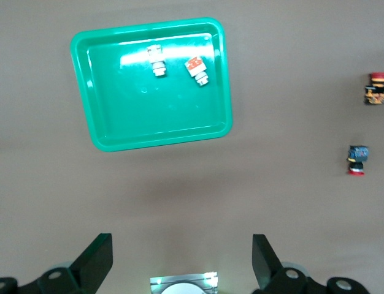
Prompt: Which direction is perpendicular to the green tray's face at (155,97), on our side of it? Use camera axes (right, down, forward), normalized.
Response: x=0.04, y=0.23, z=-0.97

